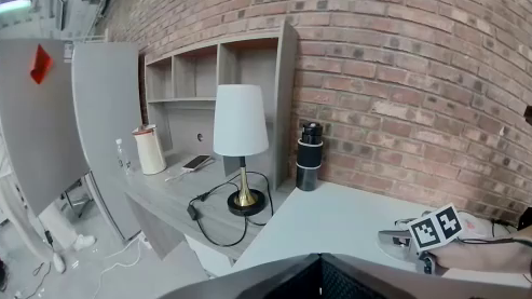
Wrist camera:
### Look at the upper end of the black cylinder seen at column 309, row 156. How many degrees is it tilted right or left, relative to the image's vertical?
right by 8°

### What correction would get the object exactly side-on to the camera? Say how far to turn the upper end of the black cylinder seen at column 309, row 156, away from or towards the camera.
turn it away from the camera by 19°

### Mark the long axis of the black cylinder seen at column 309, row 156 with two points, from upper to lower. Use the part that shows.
column 313, row 122 and column 304, row 190

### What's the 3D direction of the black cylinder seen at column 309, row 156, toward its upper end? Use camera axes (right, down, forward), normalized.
[0.03, -0.96, -0.29]

